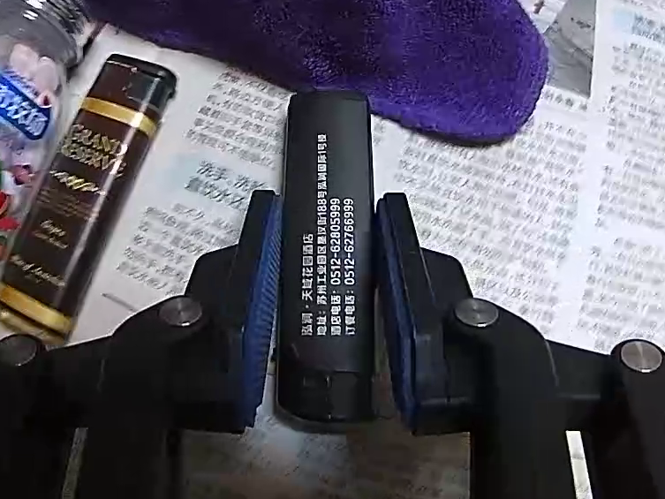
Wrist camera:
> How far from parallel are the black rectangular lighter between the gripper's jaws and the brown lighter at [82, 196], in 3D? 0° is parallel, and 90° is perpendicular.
16°.
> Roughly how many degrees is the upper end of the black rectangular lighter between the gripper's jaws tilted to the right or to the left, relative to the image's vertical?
0°.
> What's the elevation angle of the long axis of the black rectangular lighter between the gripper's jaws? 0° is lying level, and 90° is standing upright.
0°.
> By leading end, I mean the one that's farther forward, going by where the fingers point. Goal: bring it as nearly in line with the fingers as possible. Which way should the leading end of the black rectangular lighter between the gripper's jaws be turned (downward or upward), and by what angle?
Turn it 42° down.
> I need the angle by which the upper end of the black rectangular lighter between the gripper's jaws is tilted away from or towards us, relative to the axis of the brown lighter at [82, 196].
1° away.
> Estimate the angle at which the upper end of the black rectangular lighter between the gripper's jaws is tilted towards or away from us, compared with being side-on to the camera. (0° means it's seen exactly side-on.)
14° away.
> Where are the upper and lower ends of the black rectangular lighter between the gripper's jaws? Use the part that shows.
[327, 91] and [328, 423]
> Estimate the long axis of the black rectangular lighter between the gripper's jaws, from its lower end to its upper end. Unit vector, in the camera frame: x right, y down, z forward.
[-0.01, -0.97, 0.24]
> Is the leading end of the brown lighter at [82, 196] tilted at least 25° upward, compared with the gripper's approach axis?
Yep.
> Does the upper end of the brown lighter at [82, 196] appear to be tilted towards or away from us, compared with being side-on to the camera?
Away.
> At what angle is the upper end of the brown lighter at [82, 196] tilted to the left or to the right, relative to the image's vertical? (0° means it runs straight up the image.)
24° right.
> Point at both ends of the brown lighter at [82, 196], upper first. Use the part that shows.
[148, 59] and [26, 335]
